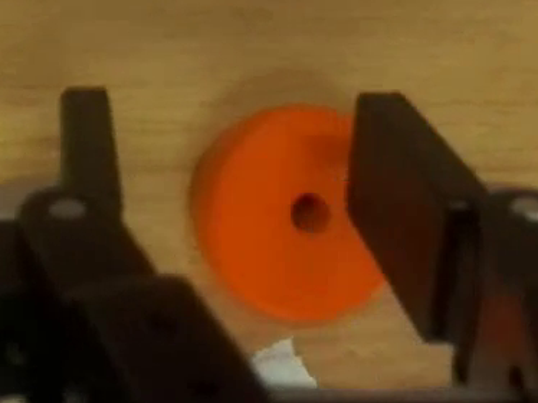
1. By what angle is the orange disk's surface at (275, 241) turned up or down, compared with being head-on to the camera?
down by 12 deg
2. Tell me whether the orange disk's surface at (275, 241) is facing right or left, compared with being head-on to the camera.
right
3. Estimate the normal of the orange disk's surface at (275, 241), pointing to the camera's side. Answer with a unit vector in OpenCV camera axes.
x=0.39, y=0.16, z=-0.91
